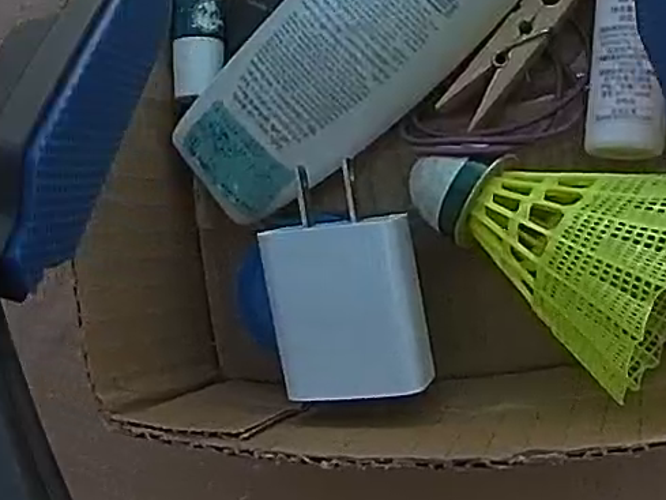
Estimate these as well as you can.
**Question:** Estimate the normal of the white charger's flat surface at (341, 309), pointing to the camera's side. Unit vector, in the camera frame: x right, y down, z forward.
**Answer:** x=-0.32, y=0.11, z=-0.94

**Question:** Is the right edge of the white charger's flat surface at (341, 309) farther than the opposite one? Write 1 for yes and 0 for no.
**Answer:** 0

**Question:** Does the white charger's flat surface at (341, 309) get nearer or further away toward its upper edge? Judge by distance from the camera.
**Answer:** nearer

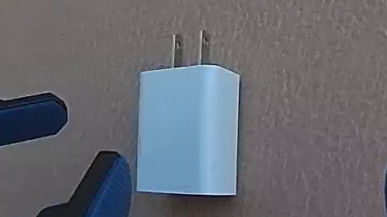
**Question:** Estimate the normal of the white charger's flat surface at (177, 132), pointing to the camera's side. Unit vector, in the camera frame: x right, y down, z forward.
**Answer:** x=-0.50, y=-0.11, z=-0.86

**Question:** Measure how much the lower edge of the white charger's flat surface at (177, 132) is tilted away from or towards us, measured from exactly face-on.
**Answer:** 5° towards

